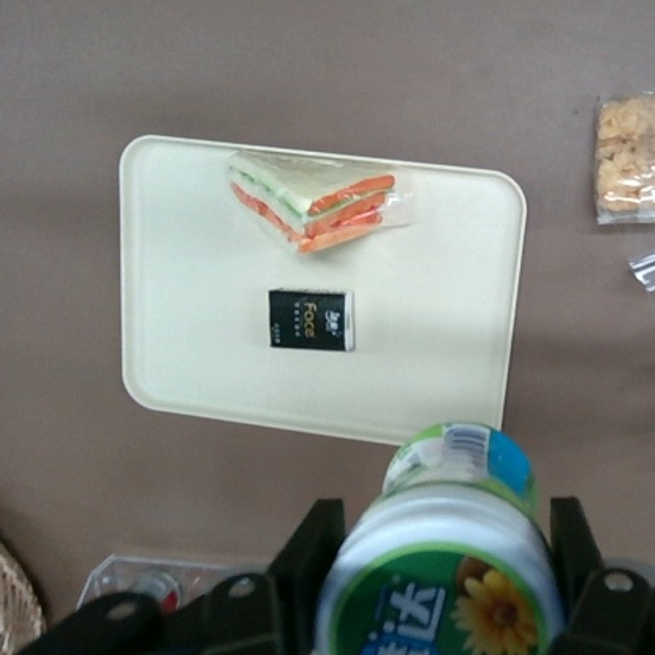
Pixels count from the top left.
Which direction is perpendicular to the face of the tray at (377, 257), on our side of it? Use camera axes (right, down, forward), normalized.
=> x=-0.34, y=0.21, z=-0.92
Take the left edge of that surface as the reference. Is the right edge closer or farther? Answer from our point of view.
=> Closer
